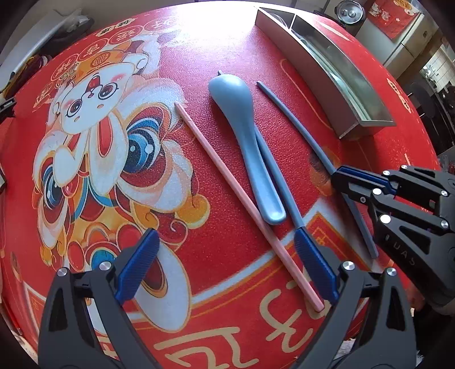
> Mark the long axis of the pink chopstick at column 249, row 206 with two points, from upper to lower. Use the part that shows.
column 175, row 102 and column 321, row 310
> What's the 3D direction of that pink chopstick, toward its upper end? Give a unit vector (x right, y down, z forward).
[-0.56, -0.81, 0.16]
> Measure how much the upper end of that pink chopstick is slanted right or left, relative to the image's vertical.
left by 35°
